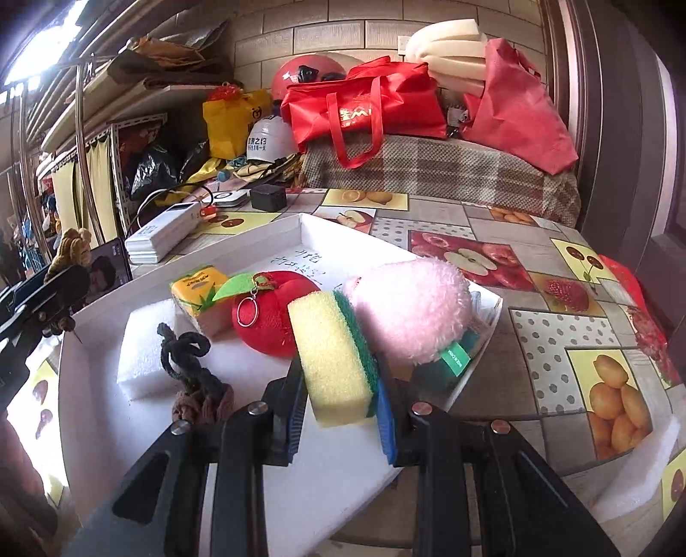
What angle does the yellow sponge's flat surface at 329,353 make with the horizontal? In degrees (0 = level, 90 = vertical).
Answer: 22°.
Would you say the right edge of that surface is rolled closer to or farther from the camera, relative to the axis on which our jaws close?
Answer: Closer.
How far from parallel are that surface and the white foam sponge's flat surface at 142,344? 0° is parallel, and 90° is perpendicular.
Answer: 23°.
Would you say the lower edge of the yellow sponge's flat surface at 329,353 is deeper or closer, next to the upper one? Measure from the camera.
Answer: Closer.
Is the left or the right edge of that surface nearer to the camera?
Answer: Right.
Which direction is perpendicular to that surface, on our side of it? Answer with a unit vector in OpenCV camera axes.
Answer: x=-0.23, y=-0.60, z=-0.77
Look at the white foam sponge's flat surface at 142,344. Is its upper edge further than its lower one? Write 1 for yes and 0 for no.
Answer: 1
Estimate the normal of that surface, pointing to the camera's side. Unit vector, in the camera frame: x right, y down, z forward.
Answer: x=0.01, y=-0.83, z=-0.56
